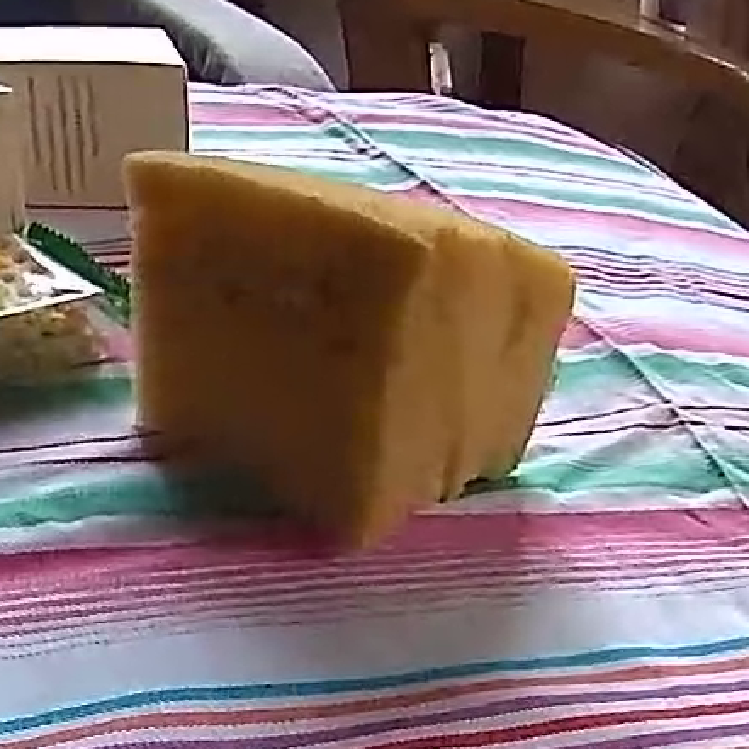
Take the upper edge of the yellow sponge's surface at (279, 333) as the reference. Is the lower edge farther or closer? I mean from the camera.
Farther
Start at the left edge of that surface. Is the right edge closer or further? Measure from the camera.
Closer
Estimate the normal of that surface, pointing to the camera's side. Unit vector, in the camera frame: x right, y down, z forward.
[-0.56, 0.16, -0.81]
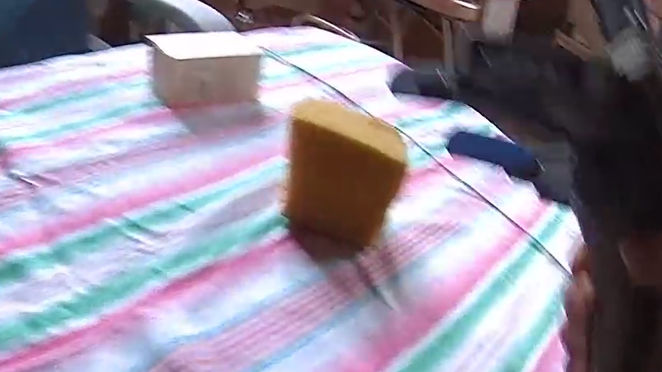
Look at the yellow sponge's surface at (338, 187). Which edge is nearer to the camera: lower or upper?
Upper
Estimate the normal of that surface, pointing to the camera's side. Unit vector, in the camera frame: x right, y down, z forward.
[-0.09, 0.47, -0.88]
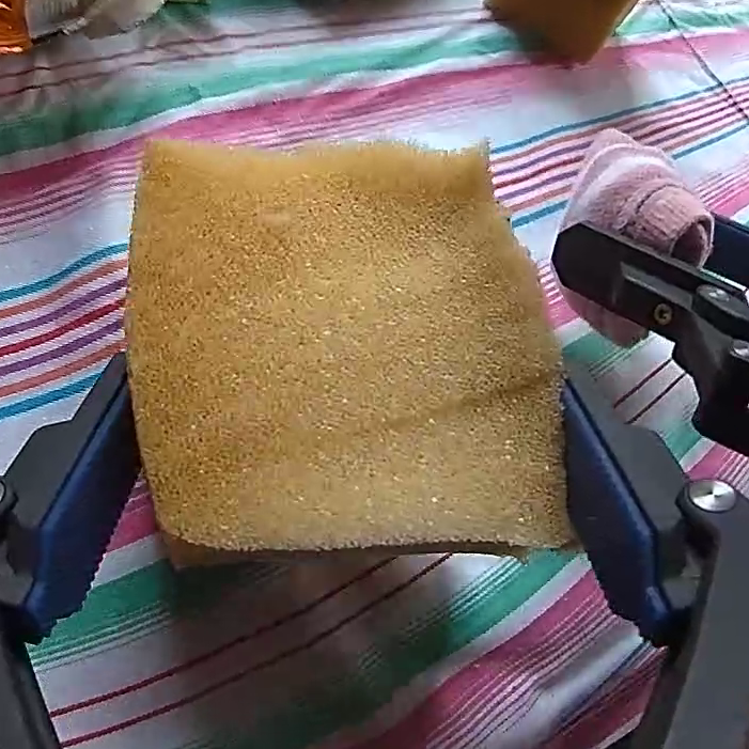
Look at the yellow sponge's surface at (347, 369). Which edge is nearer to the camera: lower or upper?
Lower
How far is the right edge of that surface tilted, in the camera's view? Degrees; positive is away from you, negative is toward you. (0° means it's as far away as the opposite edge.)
6
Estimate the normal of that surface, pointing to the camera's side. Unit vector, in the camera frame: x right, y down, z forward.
[0.14, -0.30, -0.94]
